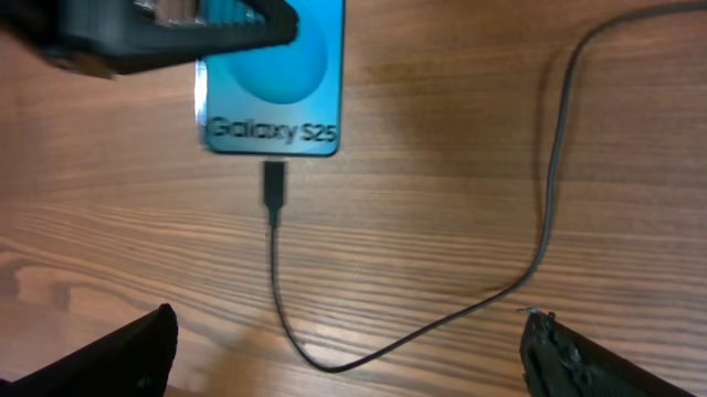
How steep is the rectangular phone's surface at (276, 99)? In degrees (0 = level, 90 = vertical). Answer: 49°.
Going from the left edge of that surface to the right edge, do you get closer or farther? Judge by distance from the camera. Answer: Farther.
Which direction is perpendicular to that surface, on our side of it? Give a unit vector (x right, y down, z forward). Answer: (0.45, 0.08, -0.89)
